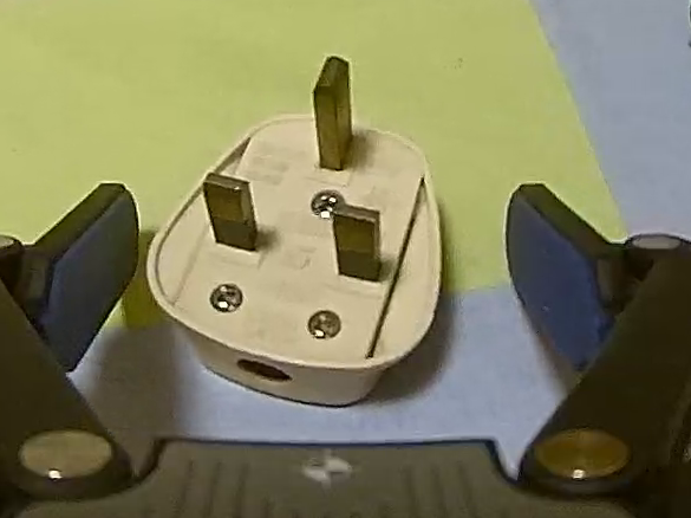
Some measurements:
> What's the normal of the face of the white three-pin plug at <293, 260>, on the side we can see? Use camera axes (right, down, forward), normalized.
(-0.06, -0.48, -0.88)
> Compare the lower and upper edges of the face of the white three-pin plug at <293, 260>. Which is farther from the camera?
the upper edge
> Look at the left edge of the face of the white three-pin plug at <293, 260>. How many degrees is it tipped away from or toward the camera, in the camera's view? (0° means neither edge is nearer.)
7° away from the camera
